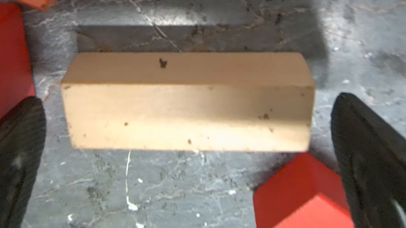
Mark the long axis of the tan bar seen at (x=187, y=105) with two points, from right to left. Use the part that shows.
(x=318, y=105) and (x=57, y=105)
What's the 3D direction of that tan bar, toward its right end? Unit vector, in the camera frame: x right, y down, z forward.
(1.00, -0.01, -0.01)
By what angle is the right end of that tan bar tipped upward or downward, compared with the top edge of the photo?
0 degrees
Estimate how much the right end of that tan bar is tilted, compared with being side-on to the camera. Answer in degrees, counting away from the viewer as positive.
-3
